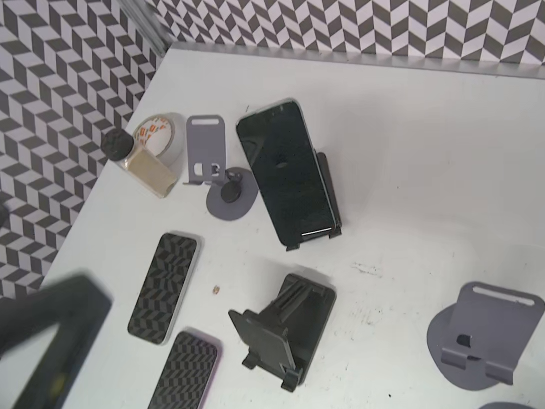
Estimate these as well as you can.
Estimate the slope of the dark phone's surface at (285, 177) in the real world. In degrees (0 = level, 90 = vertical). 54 deg
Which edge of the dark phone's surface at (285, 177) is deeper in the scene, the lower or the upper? lower
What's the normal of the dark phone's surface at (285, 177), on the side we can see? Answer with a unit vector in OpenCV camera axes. [-0.07, 0.41, -0.91]
